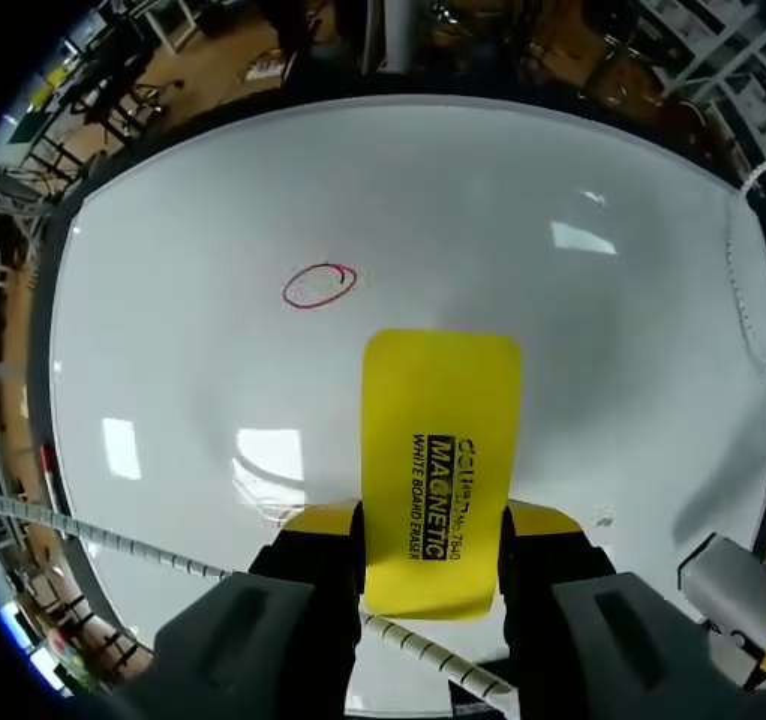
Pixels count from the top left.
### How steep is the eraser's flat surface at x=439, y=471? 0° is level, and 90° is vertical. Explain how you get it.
Normal (right, down, forward): (-0.15, -0.06, -0.99)
Up: (-0.09, -0.04, -1.00)
Result: 4 deg.

